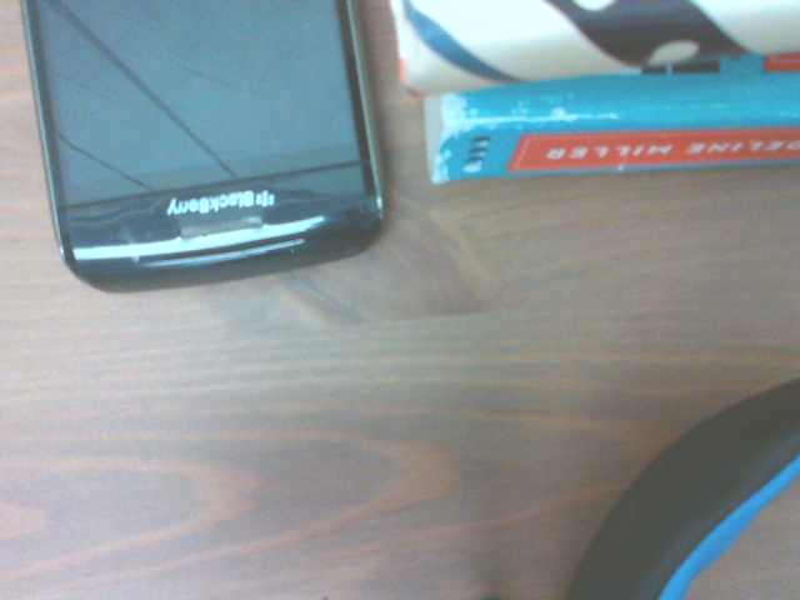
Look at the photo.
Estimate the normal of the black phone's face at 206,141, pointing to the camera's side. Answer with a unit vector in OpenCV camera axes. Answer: [0.07, -0.04, -1.00]
